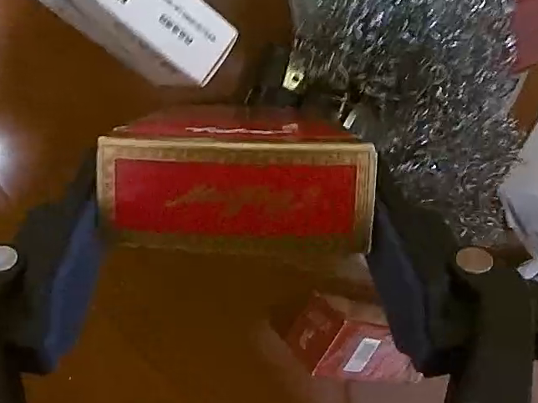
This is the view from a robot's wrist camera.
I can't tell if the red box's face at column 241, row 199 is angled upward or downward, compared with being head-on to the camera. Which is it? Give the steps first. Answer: Normal (right, down, forward): x=0.02, y=0.27, z=-0.96
Result: Down.
